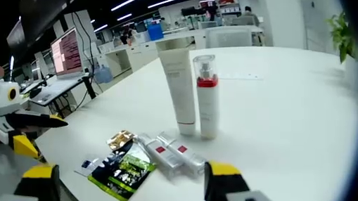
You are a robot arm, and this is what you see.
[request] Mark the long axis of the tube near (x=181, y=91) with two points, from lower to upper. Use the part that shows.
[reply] (x=187, y=135) and (x=172, y=48)
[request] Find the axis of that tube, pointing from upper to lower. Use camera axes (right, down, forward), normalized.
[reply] x=0.15, y=0.89, z=0.42
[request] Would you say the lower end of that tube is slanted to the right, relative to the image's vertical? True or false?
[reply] true
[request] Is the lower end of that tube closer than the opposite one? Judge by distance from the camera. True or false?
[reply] false
